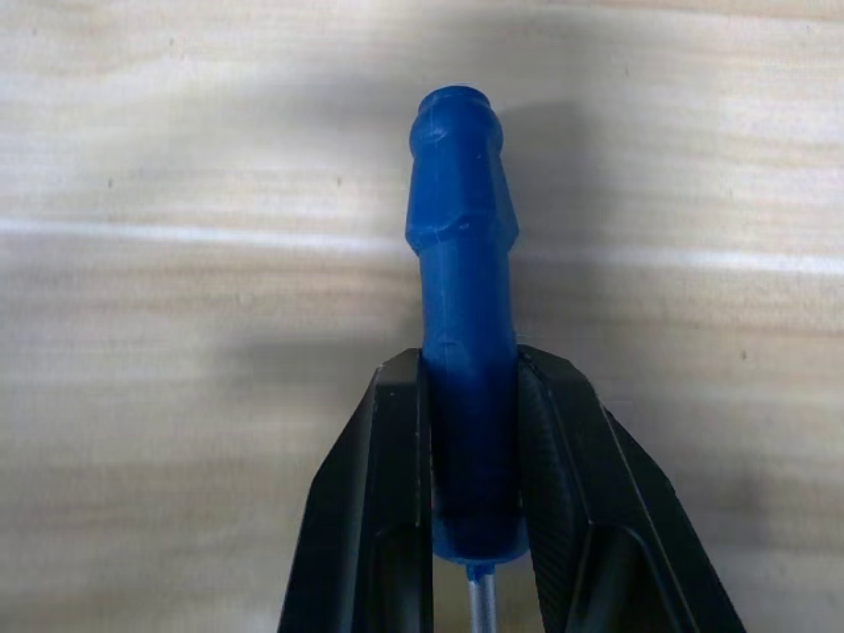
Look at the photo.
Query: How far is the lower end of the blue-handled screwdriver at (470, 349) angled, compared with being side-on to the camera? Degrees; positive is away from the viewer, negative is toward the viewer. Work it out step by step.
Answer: Ends: lower (487, 629); upper (453, 86)
Axis, upper to lower (right, down, forward): (0.05, 0.98, -0.17)
Result: -7
